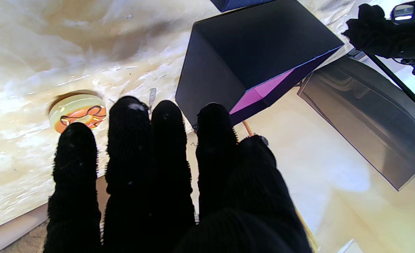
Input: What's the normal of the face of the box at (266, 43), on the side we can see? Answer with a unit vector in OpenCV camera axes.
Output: x=0.24, y=-0.41, z=-0.88
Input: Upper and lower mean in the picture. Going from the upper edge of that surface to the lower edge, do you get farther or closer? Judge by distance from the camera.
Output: closer
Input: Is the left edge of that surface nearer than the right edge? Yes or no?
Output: yes
